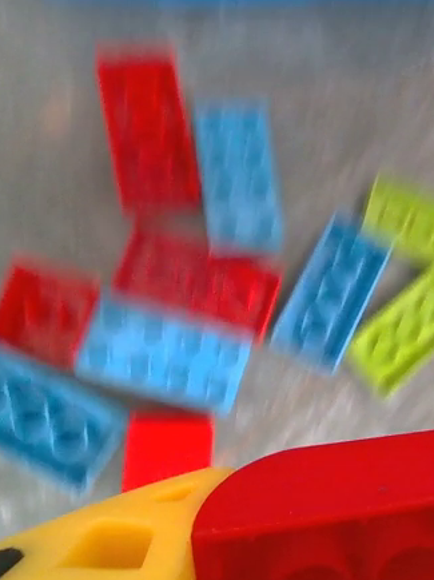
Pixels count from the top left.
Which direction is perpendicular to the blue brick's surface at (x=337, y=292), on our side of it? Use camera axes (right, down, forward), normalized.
(0.02, -0.14, -0.99)
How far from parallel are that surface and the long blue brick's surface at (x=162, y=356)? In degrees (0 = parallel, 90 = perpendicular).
2°
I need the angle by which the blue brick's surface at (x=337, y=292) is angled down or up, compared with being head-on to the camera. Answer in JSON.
{"direction": "up", "degrees": 8}
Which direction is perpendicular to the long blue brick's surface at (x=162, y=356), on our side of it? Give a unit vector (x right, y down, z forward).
(0.06, -0.11, -0.99)
